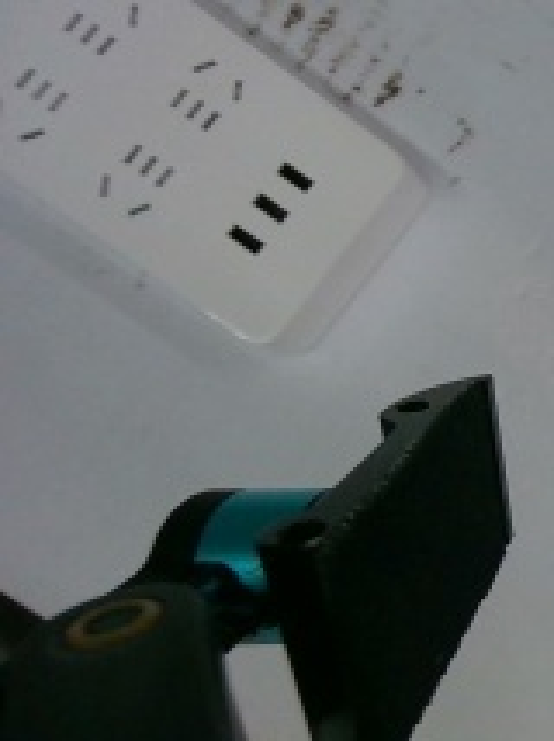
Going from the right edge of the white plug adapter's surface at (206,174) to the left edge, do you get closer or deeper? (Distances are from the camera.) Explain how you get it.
Normal (right, down, forward): [-0.41, -0.06, -0.91]
Result: Deeper.
